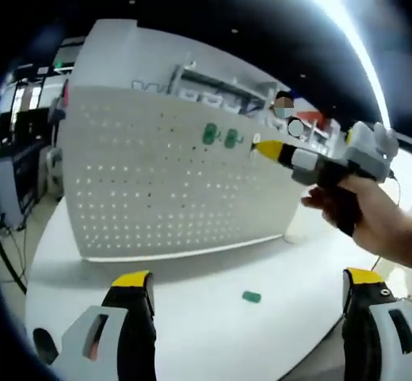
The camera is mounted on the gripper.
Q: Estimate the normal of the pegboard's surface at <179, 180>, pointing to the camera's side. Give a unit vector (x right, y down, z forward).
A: [0.38, 0.41, -0.83]
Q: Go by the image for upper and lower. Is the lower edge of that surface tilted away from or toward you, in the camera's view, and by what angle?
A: 22° away from me.
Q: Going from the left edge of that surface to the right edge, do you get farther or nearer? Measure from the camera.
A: Farther.
